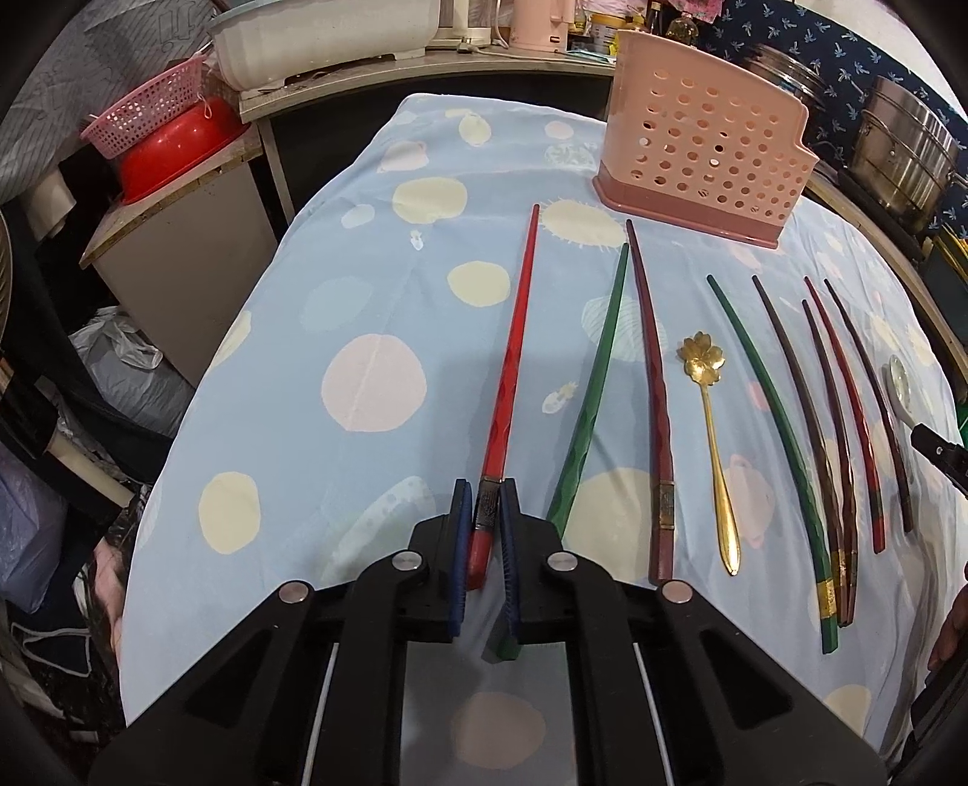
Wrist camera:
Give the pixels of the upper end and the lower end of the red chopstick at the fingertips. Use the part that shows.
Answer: (536, 204) and (471, 590)
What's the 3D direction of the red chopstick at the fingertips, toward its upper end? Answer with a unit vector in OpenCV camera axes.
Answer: (0.17, -0.81, 0.56)
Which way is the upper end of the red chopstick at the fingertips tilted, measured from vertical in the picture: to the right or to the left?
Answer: right
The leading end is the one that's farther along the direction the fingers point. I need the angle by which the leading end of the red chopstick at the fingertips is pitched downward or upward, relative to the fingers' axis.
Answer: up by 40°
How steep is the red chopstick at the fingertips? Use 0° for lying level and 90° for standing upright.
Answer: 2°
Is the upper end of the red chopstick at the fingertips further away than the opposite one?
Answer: yes
